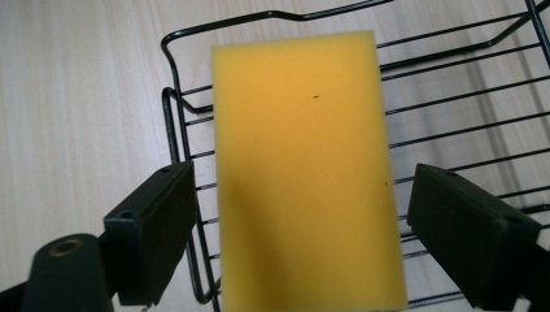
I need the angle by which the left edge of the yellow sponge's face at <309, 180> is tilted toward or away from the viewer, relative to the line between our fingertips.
Away from the viewer by 5°.

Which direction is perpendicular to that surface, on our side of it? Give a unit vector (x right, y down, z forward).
x=-0.09, y=-0.12, z=-0.99

